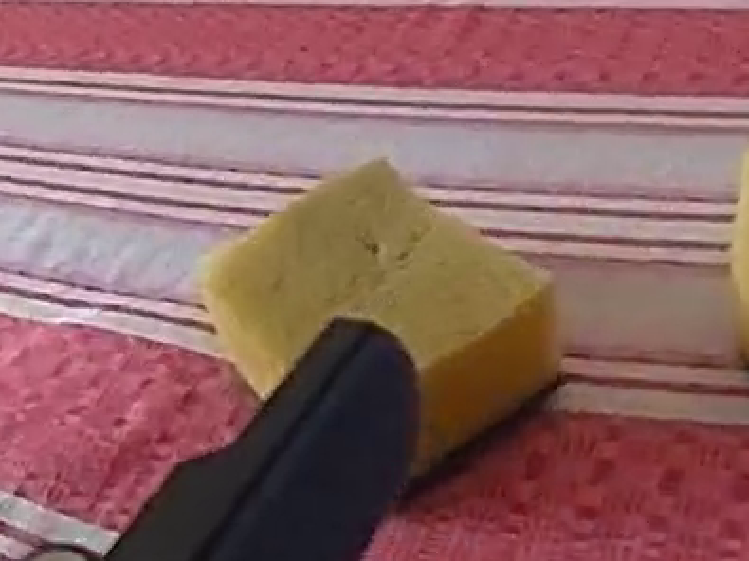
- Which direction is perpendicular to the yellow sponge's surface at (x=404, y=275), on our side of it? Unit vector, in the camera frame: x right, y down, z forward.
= x=-0.23, y=-0.68, z=-0.70
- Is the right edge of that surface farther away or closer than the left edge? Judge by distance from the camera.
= Closer
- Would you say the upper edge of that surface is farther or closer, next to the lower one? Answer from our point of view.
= Farther
